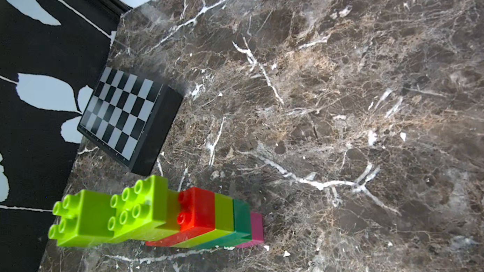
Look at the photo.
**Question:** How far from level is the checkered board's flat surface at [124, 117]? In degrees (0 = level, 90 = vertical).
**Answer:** 0°.

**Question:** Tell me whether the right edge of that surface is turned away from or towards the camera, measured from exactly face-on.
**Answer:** Towards.

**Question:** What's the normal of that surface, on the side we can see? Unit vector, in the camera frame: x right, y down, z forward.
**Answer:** x=-0.69, y=-0.40, z=-0.61

